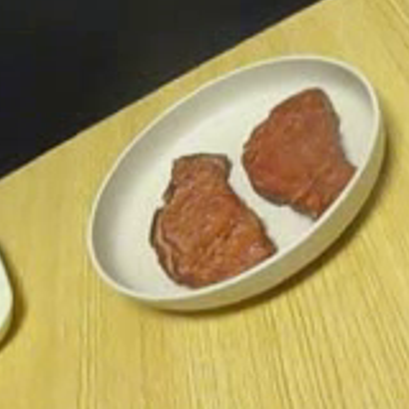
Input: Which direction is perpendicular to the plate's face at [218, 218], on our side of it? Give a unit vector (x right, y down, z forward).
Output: (-0.55, -0.61, -0.57)
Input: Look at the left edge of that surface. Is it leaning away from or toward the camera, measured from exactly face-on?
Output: away
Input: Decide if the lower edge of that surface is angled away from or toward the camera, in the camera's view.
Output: toward
